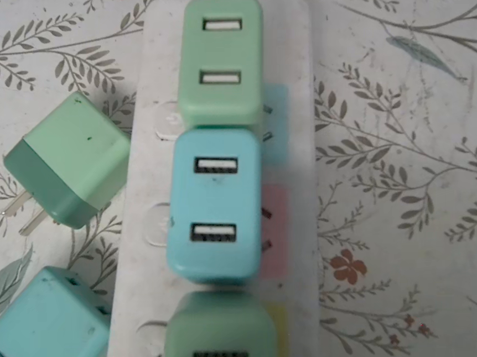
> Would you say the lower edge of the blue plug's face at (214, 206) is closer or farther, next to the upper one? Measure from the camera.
Closer.
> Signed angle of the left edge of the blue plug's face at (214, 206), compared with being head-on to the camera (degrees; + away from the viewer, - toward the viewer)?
5
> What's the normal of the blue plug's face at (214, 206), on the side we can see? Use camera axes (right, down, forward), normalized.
(-0.02, -0.27, -0.96)
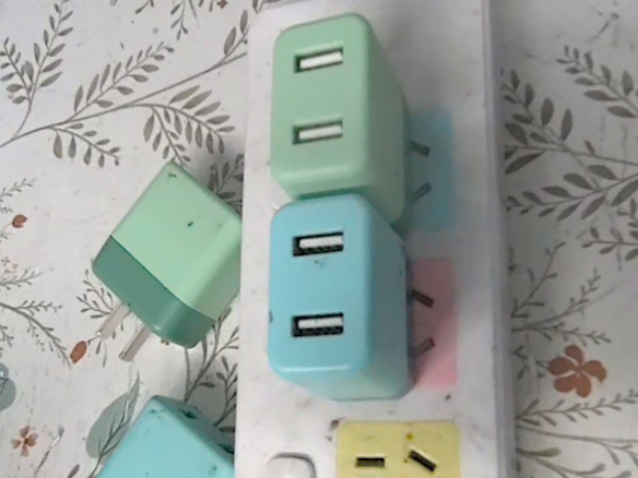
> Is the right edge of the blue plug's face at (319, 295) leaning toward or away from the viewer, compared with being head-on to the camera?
Toward.
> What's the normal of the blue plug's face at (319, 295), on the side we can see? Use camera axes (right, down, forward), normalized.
(-0.32, -0.28, -0.90)
